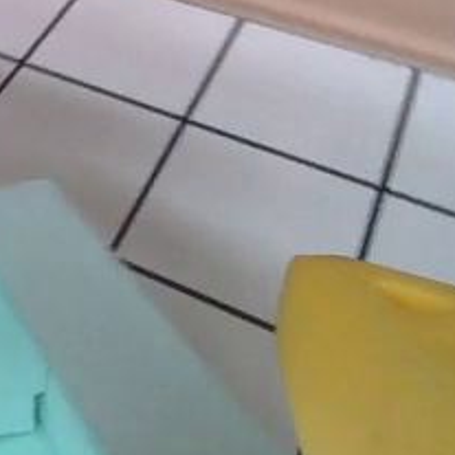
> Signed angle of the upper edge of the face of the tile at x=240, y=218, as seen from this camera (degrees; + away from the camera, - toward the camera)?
40
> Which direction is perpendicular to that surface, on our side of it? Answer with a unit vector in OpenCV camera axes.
[0.14, -0.62, -0.77]
